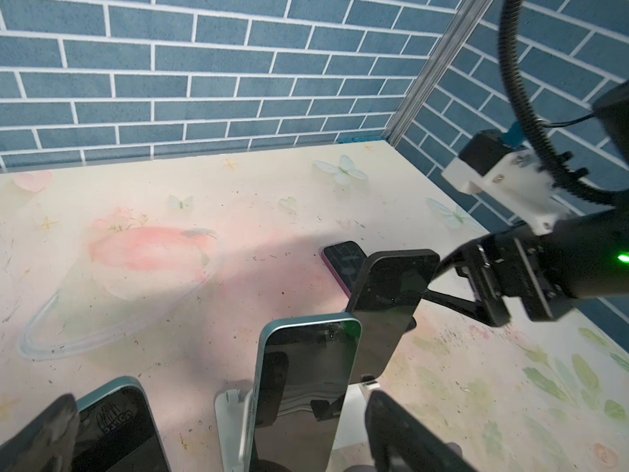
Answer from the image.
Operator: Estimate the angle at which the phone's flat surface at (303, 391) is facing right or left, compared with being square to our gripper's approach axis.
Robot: Right by 14°.
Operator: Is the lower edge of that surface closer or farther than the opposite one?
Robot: Farther.
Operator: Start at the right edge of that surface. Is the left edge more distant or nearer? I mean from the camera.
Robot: Nearer.
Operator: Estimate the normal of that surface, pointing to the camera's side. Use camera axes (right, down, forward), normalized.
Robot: x=0.51, y=0.36, z=-0.78
